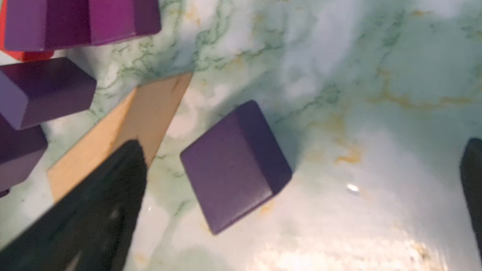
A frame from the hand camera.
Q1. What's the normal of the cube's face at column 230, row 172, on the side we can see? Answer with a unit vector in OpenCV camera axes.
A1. (-0.52, 0.27, -0.81)

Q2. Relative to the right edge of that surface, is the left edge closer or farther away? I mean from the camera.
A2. farther away

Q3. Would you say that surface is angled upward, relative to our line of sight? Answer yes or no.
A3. no

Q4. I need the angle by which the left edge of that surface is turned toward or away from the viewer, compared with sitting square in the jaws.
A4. away from the viewer by 23 degrees

